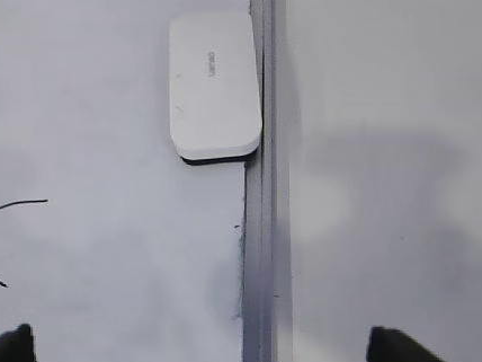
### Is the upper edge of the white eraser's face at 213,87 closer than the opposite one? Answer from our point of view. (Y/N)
N

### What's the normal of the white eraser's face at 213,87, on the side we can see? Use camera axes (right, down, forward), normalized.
(-0.03, -0.58, -0.81)

